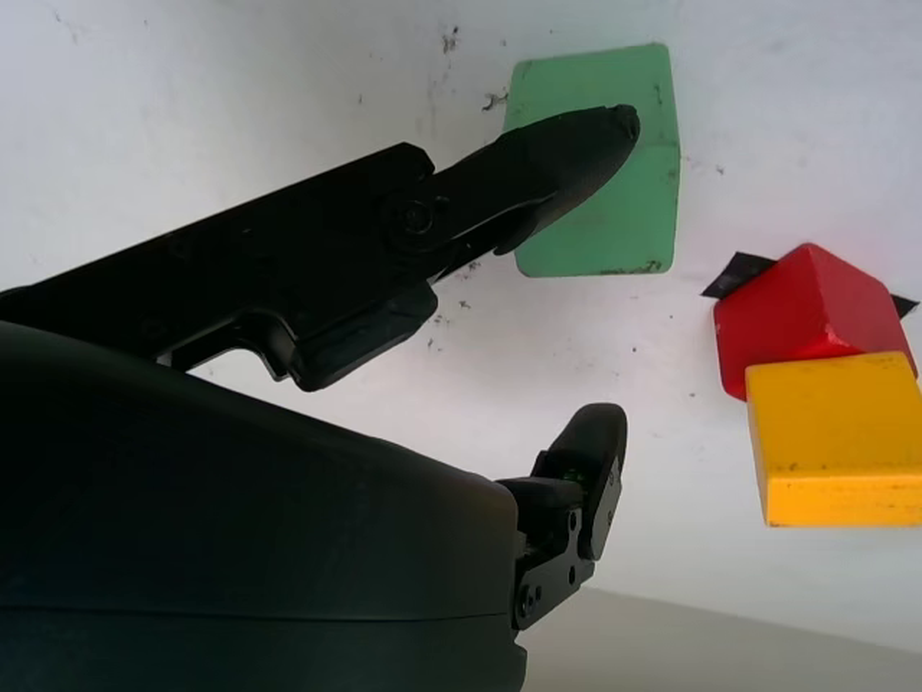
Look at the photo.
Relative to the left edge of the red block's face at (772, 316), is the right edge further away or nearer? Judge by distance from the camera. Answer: Nearer
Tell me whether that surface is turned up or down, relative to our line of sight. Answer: Up
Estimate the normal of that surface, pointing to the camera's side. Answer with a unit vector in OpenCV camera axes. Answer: x=-0.88, y=-0.39, z=-0.26
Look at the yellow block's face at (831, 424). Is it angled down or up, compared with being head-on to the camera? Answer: Up
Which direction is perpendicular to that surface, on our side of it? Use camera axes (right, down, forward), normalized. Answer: x=-0.36, y=-0.54, z=-0.76
